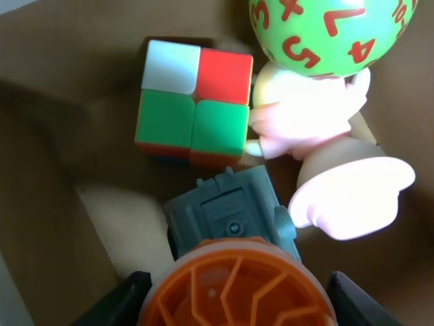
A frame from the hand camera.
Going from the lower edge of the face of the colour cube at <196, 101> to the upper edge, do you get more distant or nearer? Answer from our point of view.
more distant
